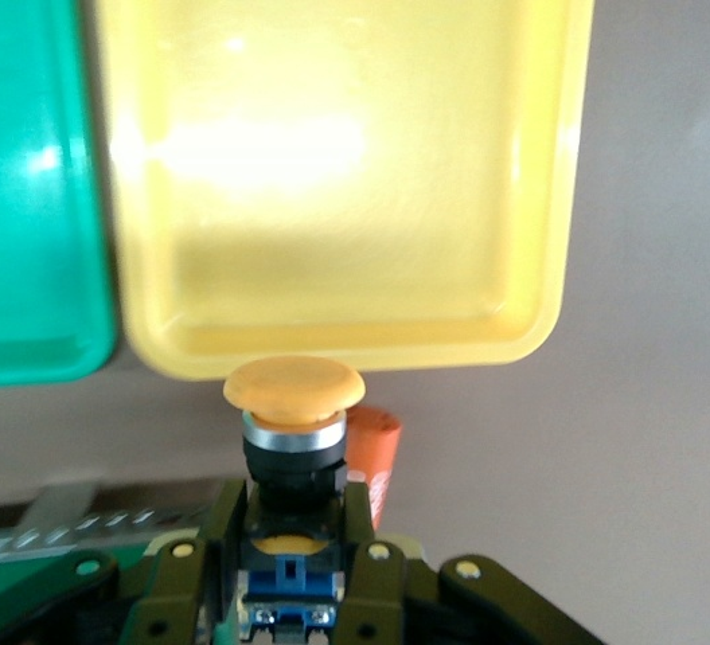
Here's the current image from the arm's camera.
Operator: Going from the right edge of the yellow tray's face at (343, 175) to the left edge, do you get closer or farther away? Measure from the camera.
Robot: closer
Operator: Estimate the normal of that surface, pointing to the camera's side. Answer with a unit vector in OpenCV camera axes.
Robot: x=0.22, y=0.23, z=-0.95
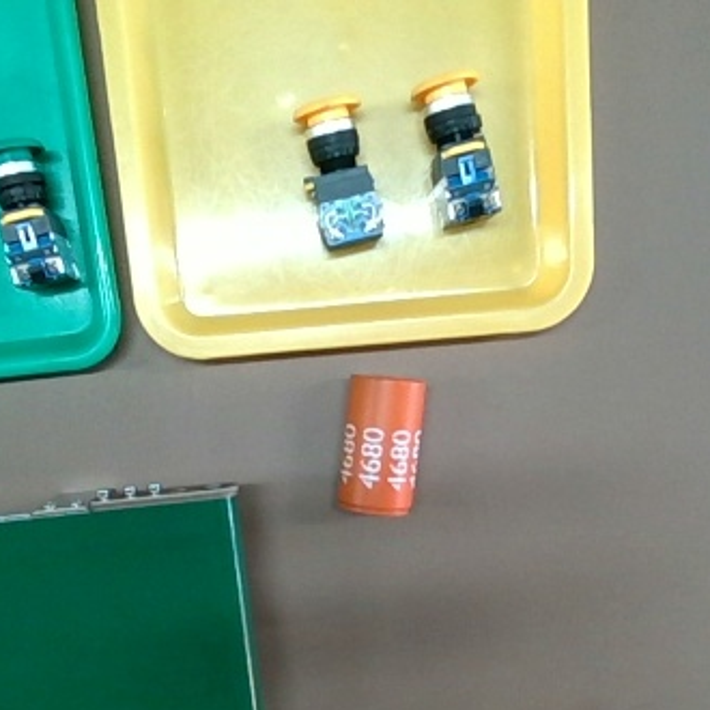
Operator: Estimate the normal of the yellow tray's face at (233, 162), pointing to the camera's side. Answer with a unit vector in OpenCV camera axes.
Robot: x=0.04, y=0.01, z=-1.00
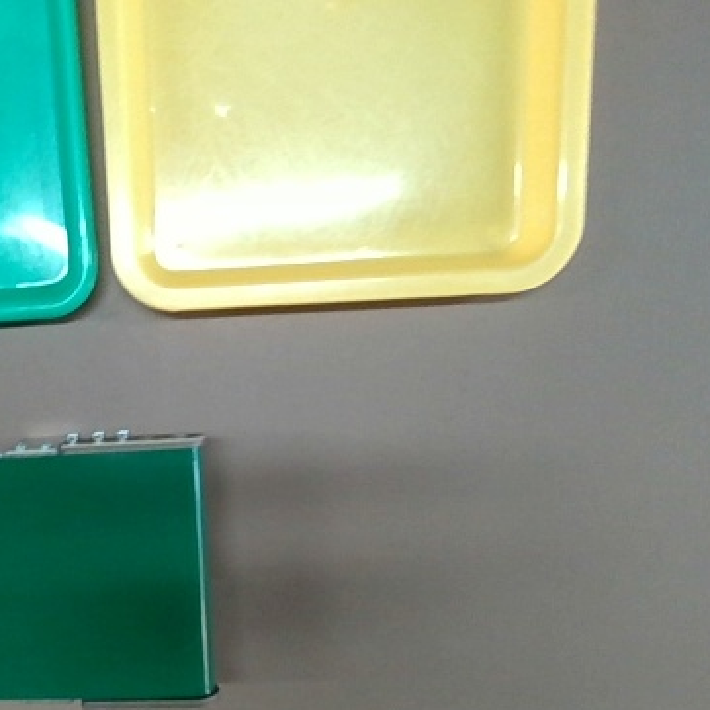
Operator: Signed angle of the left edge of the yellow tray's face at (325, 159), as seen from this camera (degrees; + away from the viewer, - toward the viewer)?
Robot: -7
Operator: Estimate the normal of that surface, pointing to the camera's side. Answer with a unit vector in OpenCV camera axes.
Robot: x=0.16, y=0.04, z=-0.99
